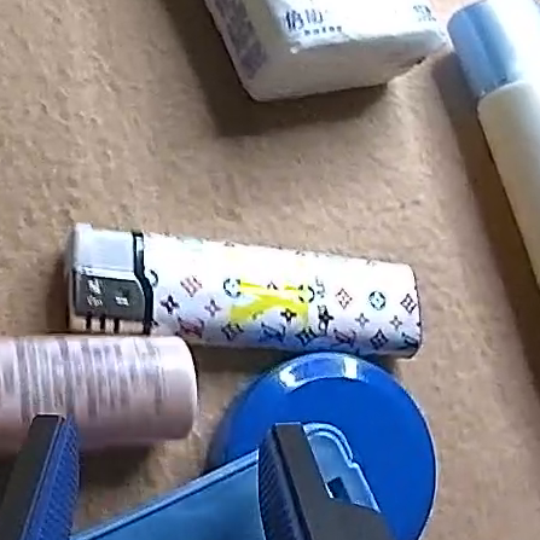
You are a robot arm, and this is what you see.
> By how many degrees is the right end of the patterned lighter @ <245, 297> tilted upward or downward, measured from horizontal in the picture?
6 degrees down
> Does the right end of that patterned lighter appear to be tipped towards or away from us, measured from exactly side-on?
away
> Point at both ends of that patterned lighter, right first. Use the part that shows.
<425, 315> and <64, 277>
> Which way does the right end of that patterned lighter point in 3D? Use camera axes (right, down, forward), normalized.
x=0.91, y=0.11, z=0.39
